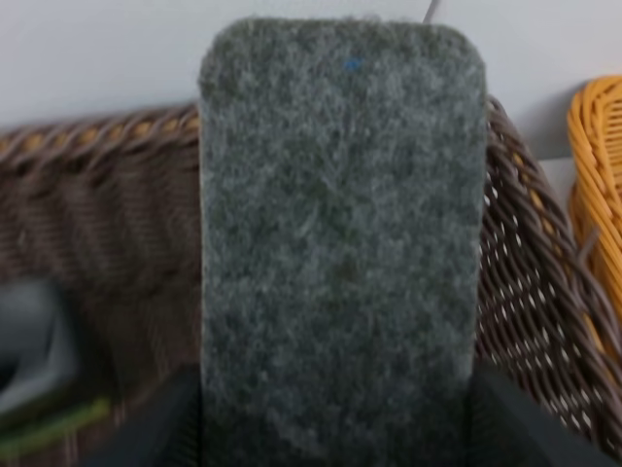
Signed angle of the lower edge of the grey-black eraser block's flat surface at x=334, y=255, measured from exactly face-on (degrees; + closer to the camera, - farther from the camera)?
-5
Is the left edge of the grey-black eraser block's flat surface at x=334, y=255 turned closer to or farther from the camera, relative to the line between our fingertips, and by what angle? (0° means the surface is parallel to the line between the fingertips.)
closer by 3°
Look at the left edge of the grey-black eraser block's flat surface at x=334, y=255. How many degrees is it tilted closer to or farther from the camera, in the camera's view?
closer by 5°
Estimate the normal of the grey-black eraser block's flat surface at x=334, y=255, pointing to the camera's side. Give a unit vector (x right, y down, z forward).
x=0.04, y=0.06, z=-1.00
